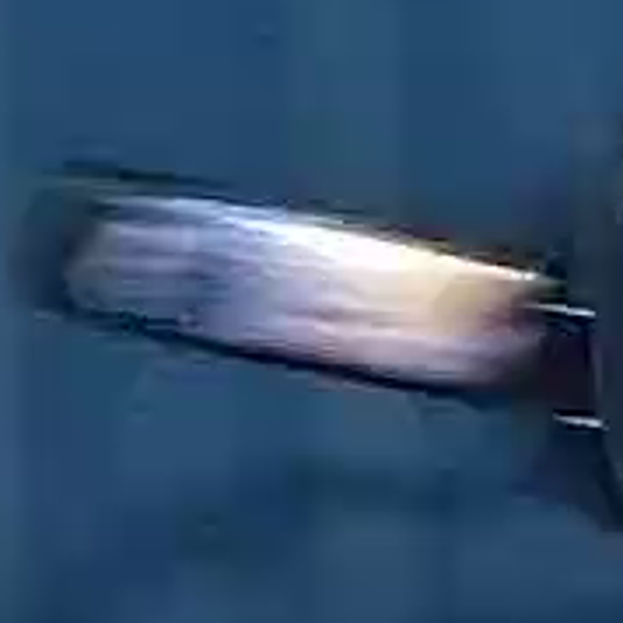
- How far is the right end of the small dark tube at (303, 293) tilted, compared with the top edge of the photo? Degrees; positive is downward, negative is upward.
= 10
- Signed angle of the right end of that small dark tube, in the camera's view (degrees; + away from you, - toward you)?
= 2
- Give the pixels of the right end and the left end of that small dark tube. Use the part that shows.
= (542, 334) and (65, 248)
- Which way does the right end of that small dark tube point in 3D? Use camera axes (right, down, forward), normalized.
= (0.98, 0.20, 0.05)
